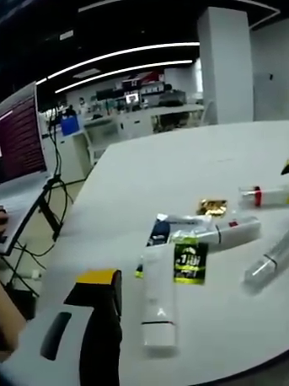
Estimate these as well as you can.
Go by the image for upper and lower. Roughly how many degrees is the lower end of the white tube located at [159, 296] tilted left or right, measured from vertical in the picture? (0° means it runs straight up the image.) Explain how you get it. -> Ends: lower [162, 347]; upper [159, 244]
Result: 1 degree right.
